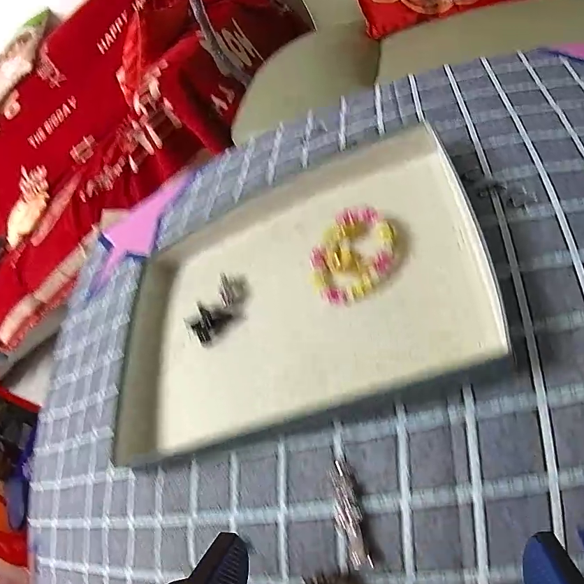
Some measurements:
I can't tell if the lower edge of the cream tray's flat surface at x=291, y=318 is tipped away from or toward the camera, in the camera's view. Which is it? toward
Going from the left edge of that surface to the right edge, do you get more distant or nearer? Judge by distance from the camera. nearer
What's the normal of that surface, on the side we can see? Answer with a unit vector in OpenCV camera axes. x=-0.52, y=-0.51, z=-0.68
